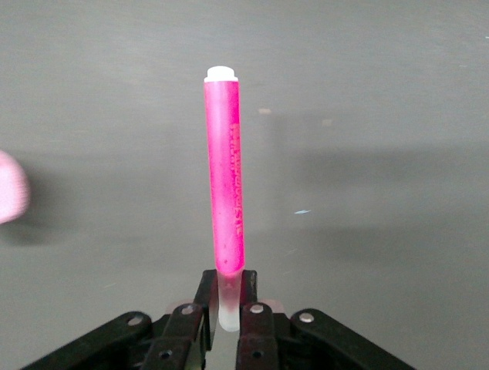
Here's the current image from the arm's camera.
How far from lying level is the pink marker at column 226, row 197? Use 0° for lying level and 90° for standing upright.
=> 3°
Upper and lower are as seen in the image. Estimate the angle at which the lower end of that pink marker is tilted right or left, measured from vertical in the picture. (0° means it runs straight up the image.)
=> right by 3°
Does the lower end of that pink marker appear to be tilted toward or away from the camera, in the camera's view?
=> away from the camera
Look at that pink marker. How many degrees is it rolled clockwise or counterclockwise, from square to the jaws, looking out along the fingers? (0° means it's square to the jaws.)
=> counterclockwise by 1°
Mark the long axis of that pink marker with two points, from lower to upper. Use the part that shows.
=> column 233, row 331 and column 220, row 66
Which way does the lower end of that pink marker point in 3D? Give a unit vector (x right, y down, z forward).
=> [0.03, 0.98, 0.20]
